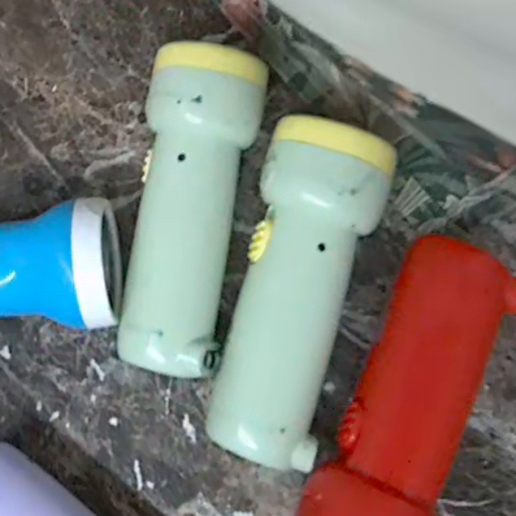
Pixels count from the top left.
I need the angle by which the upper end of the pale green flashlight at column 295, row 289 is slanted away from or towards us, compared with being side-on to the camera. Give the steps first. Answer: Ends: upper column 343, row 124; lower column 247, row 458
Axis, lower to upper (right, down, forward): x=0.31, y=-0.95, z=0.04
Result: 1 degree away
